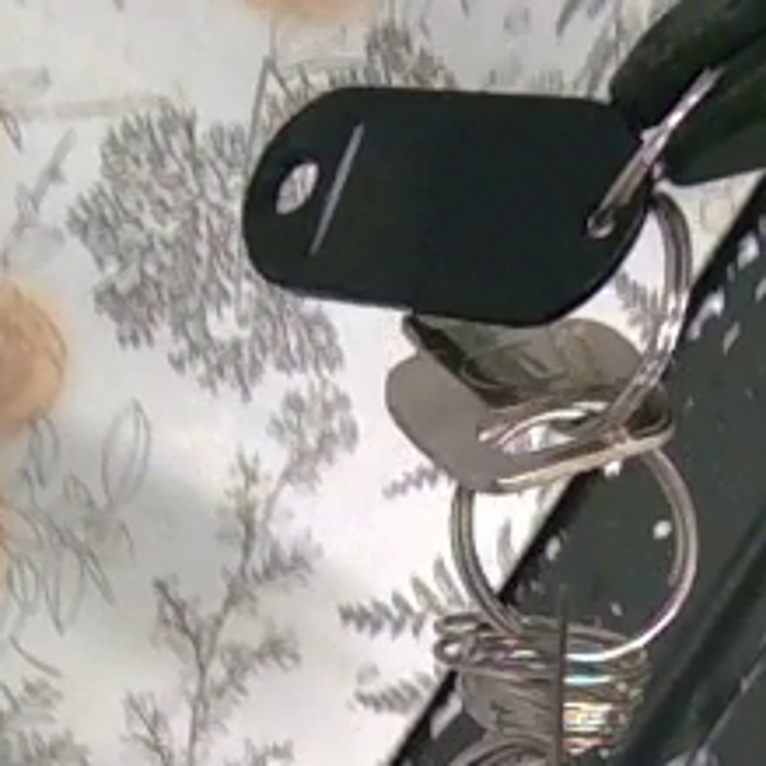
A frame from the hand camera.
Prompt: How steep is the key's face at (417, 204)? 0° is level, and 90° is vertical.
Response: 53°

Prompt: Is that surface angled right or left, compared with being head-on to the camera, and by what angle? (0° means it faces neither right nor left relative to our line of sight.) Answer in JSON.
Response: {"direction": "left", "degrees": 39}

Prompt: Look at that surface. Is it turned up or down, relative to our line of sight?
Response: Up

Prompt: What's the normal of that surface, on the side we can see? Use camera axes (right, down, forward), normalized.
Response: [-0.61, -0.24, -0.75]

